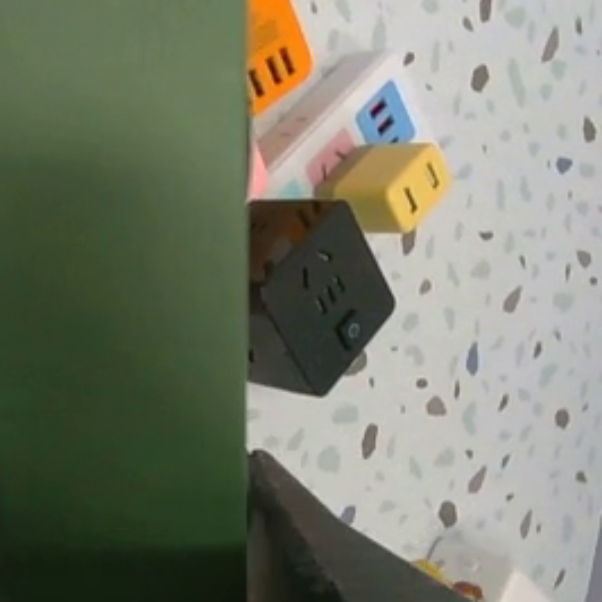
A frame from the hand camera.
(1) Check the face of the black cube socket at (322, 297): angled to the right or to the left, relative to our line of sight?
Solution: right
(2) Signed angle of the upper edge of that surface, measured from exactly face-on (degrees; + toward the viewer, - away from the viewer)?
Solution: 7
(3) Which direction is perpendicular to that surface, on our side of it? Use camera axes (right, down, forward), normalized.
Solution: [0.71, 0.09, -0.70]
